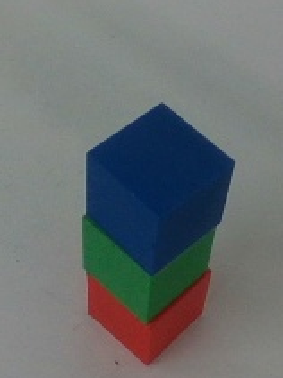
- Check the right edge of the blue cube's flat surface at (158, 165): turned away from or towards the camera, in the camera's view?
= away
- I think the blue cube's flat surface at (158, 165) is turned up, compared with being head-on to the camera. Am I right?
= yes
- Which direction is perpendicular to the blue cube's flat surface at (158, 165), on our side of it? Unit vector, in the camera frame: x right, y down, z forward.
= (0.10, -0.57, -0.82)
